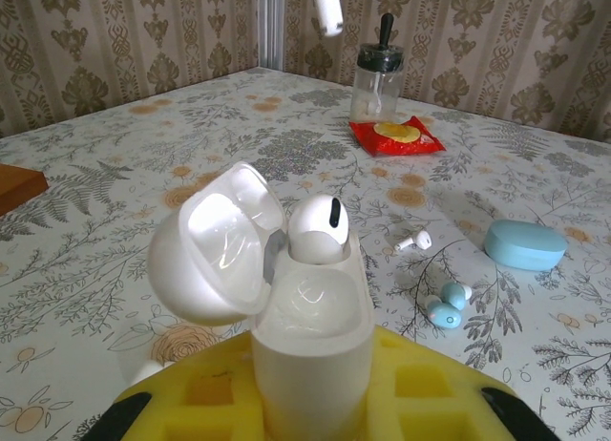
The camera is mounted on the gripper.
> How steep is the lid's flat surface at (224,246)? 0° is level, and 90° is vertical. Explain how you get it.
Normal (right, down, forward): [0.63, -0.46, -0.63]
Up: [0.06, -0.82, -0.58]
Result: 39°
